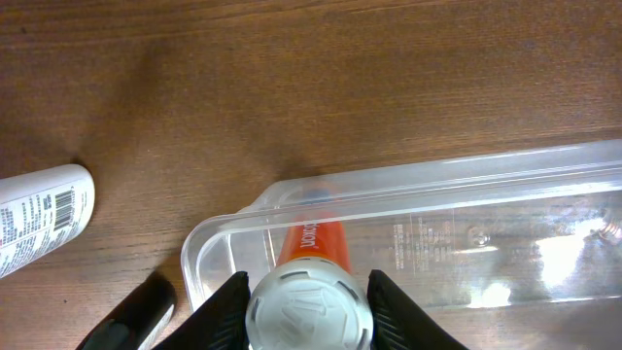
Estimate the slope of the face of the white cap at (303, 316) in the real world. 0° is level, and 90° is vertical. 15°
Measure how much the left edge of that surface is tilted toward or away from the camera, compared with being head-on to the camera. 6° away from the camera
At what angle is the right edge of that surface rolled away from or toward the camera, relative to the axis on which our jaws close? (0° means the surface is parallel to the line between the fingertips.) 4° toward the camera
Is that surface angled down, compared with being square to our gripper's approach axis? nope
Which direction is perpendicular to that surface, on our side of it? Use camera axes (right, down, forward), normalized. (-0.08, -0.05, -1.00)
